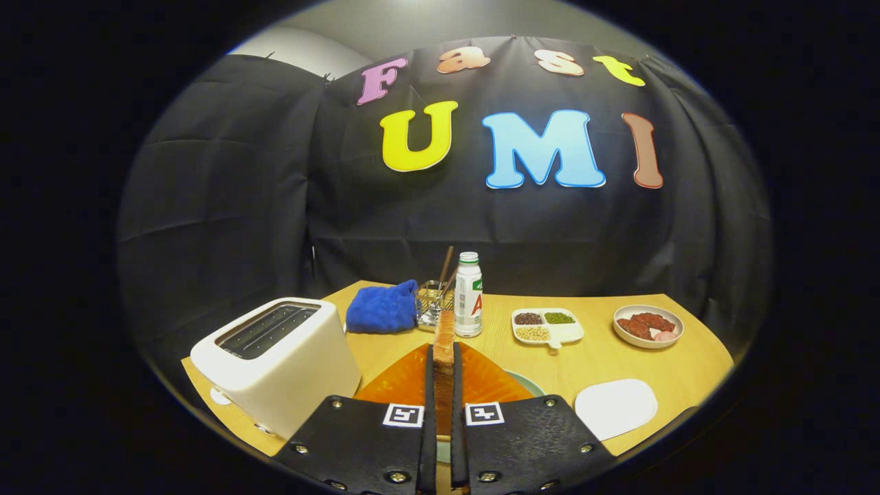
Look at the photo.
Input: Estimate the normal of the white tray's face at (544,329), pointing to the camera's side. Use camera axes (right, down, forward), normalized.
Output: (-0.02, -0.98, -0.19)
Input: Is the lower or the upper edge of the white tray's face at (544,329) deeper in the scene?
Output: The upper edge.
